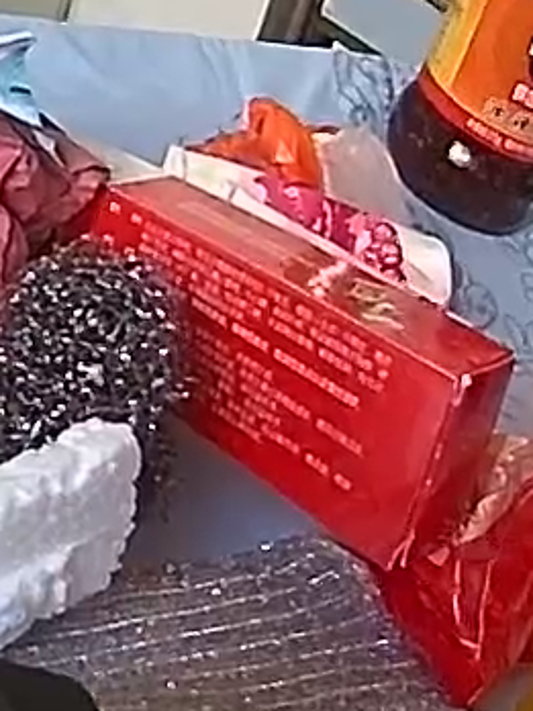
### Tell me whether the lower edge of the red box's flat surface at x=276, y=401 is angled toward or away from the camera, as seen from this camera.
Away.

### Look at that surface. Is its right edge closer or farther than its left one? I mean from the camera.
Closer.

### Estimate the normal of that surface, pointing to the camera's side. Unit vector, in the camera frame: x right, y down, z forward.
x=-0.62, y=0.10, z=-0.78

